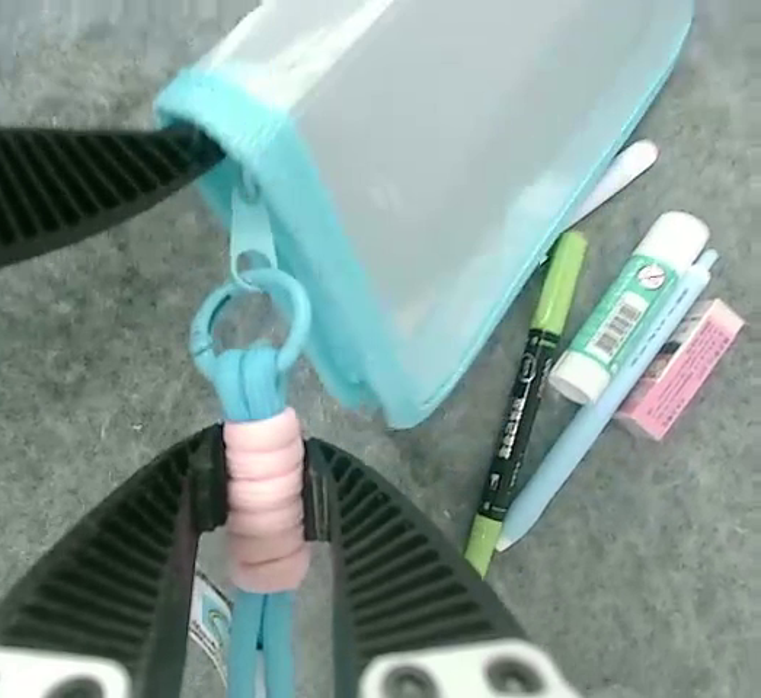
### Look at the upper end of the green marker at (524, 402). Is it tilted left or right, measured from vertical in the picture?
Right.

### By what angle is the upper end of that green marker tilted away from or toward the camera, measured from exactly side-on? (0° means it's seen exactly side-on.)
Away by 6 deg.

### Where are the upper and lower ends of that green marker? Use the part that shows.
(574, 232) and (474, 572)

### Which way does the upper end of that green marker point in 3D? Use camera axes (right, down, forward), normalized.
(0.30, -0.95, 0.11)

